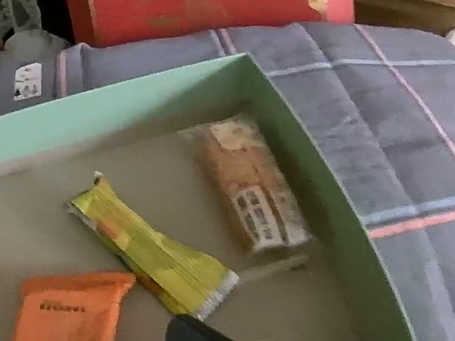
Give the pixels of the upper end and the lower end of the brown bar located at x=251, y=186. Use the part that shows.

x=213, y=119 and x=287, y=255

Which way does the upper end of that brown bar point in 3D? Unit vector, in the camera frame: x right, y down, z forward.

(-0.38, -0.69, 0.62)

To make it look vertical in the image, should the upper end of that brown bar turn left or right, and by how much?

turn it right by 29°

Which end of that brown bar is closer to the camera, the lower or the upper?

the lower end

